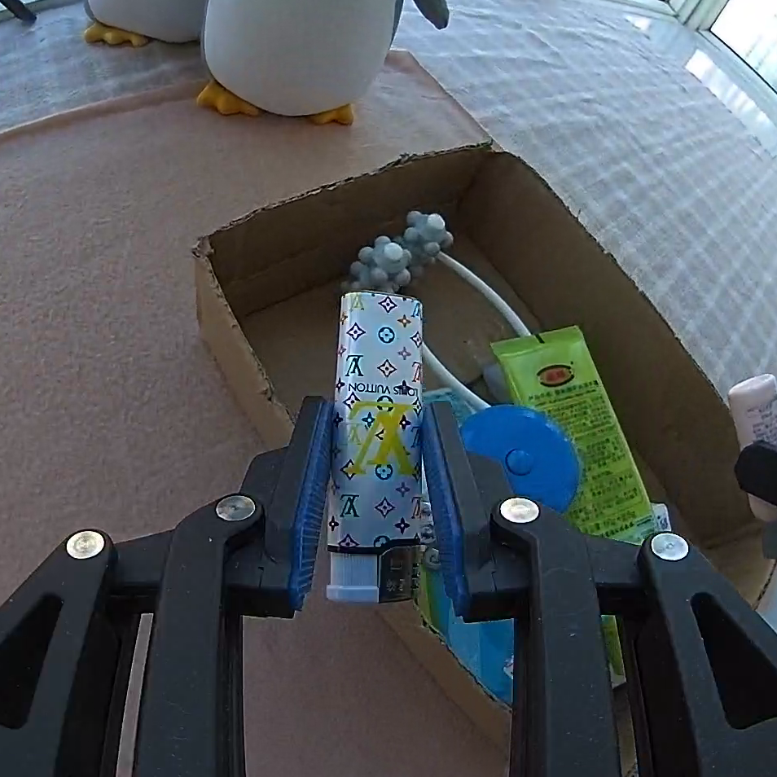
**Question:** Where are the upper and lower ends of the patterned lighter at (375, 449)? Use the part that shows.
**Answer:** (380, 292) and (369, 603)

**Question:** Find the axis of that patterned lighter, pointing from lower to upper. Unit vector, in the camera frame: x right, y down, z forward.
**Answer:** (0.03, -0.97, 0.26)

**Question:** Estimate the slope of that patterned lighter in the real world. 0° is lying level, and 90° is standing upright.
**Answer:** 8 degrees

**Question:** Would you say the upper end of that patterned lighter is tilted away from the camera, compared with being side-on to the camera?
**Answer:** yes

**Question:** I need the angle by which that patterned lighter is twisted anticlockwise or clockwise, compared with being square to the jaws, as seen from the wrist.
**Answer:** clockwise by 3 degrees

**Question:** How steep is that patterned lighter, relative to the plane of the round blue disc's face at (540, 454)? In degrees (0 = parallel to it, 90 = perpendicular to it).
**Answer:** 15 degrees

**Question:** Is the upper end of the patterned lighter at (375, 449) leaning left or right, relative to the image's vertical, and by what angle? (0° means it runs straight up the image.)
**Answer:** right by 2 degrees

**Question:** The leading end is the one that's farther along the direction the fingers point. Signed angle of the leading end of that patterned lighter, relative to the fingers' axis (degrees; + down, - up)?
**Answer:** -47

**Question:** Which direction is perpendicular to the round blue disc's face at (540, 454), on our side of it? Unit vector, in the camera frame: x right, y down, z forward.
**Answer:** (0.13, -0.50, -0.86)

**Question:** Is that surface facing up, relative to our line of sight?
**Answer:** yes

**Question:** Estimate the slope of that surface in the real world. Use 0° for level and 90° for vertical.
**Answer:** 12 degrees

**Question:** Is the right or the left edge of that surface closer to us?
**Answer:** left

